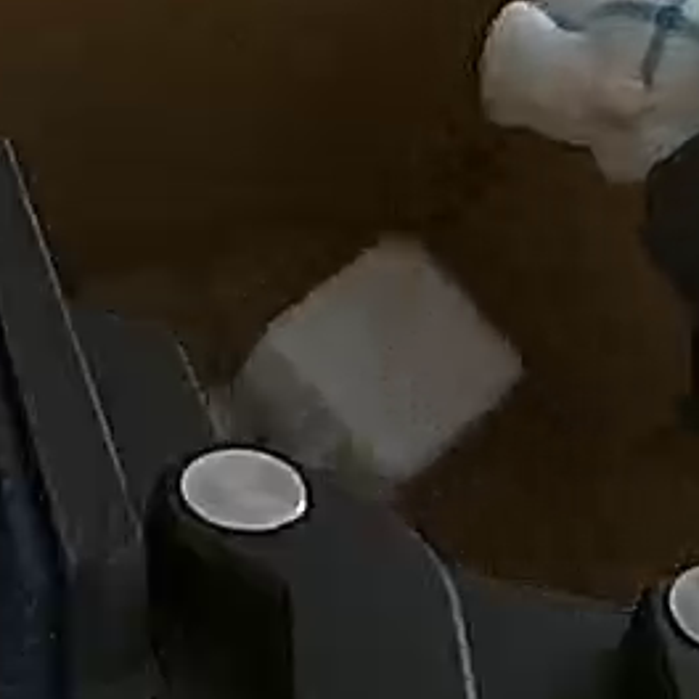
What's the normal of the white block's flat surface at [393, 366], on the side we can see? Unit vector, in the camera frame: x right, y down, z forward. [0.31, -0.41, -0.86]
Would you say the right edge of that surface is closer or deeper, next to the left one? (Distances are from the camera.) Deeper
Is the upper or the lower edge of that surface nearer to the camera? Lower
